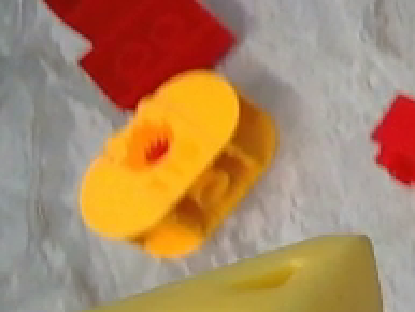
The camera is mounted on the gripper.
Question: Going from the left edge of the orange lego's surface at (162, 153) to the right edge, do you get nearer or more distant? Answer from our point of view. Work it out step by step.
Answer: Normal (right, down, forward): x=-0.46, y=-0.34, z=-0.82
Result: Nearer

